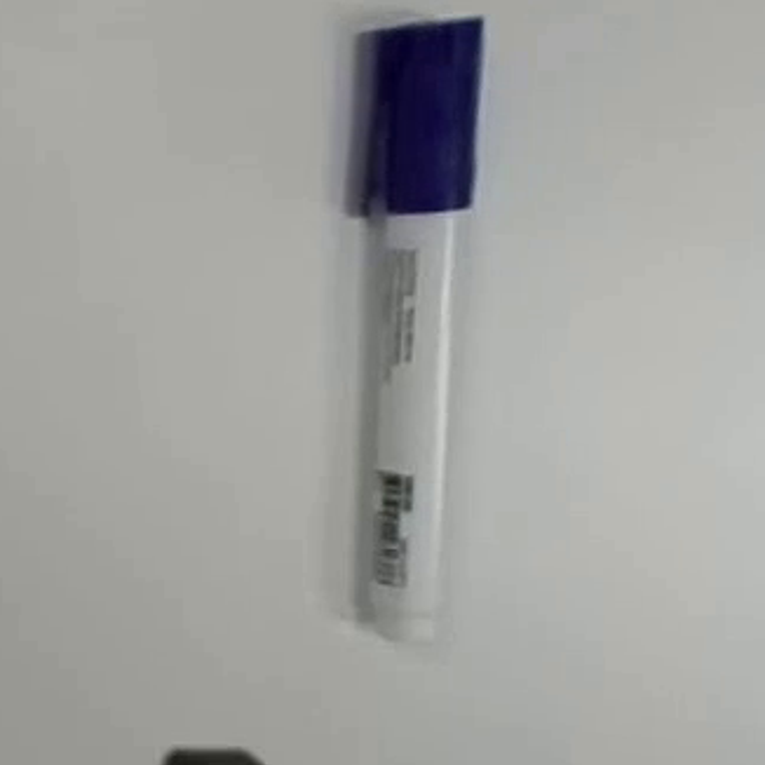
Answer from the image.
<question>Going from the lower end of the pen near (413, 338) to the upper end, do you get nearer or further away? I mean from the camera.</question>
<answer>Nearer.</answer>
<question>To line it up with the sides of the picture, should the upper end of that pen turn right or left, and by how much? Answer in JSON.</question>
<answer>{"turn": "left", "degrees": 3}</answer>
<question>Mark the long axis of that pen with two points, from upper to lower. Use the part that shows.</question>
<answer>(430, 21) and (396, 639)</answer>
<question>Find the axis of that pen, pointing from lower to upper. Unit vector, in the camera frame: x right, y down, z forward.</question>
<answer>(0.01, -0.97, -0.22)</answer>
